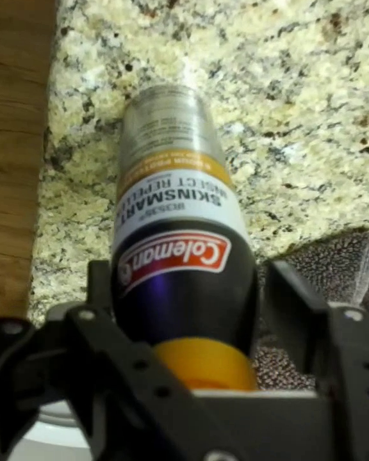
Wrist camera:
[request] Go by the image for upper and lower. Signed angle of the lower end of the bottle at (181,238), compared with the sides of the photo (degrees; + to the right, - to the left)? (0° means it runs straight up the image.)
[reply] 9
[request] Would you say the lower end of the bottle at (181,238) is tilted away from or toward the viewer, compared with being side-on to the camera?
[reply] Toward the viewer
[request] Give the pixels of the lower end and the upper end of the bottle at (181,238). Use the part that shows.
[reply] (206,394) and (156,86)
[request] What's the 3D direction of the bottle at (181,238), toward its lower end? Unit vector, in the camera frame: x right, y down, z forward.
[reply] (0.12, 0.69, -0.71)
